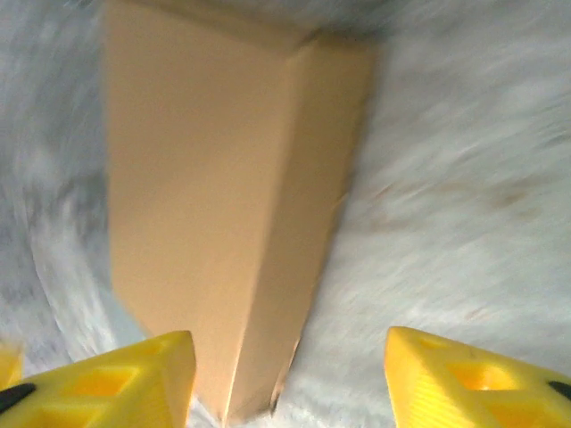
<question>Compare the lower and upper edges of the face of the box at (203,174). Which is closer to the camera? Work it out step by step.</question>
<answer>Normal (right, down, forward): (-0.65, 0.25, -0.71)
Result: upper</answer>
